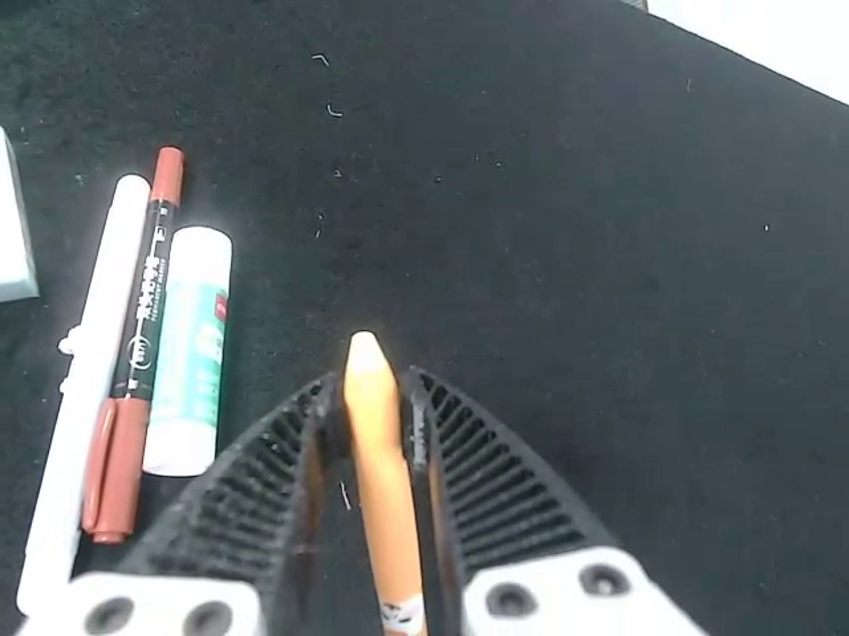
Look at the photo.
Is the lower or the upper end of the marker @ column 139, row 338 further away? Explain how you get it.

Ends: lower column 102, row 542; upper column 174, row 148
Axis, upper to lower (right, down, forward): x=0.05, y=0.89, z=-0.45
Result: upper

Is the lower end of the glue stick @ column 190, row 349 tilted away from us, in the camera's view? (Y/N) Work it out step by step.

Ends: lower column 180, row 476; upper column 199, row 226
Axis, upper to lower (right, down, forward): x=0.10, y=0.90, z=-0.42
Result: N

